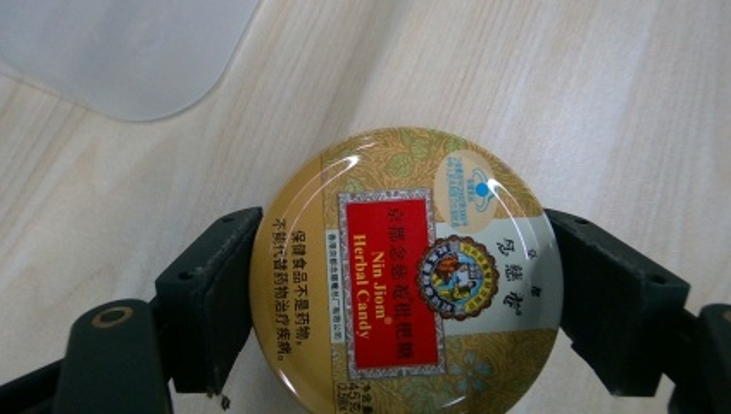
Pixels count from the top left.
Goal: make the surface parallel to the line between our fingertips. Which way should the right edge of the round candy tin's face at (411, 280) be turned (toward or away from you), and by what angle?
0 degrees.
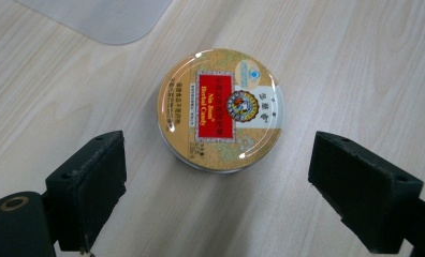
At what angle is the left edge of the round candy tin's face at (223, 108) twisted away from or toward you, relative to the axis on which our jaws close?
Toward by 2 degrees.
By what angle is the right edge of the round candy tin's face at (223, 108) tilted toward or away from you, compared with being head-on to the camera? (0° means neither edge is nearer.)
Away by 8 degrees.
